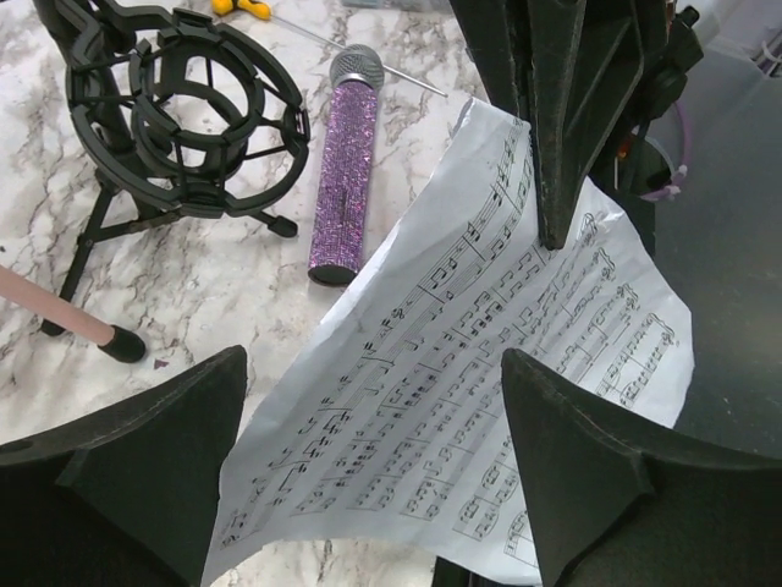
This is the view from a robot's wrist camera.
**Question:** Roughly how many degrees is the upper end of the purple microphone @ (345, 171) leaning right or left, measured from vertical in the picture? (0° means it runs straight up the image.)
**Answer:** 6 deg right

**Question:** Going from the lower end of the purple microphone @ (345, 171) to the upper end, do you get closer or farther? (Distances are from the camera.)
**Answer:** farther

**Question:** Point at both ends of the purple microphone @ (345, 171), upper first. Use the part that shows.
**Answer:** (359, 44) and (333, 286)

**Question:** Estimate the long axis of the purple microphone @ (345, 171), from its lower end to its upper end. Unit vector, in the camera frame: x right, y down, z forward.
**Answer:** (0.04, -0.89, 0.45)

